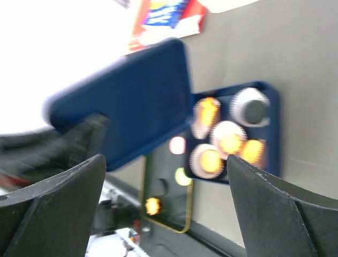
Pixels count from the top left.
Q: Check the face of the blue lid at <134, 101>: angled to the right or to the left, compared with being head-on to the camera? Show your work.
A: Normal (right, down, forward): [0.46, 0.64, -0.61]
Result: right
